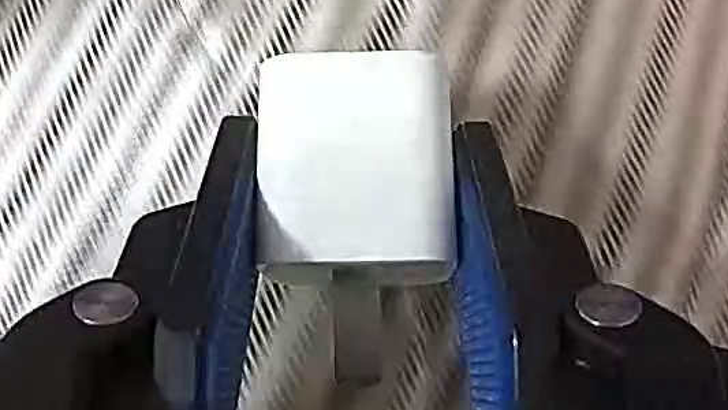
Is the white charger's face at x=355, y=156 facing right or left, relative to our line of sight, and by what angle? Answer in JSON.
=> {"direction": "left", "degrees": 4}
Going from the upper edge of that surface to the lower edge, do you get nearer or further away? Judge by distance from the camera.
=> nearer
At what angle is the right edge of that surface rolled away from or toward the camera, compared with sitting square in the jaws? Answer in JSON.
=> {"direction": "toward", "degrees": 4}
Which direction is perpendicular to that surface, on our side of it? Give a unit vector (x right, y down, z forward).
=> [-0.05, -0.26, -0.97]
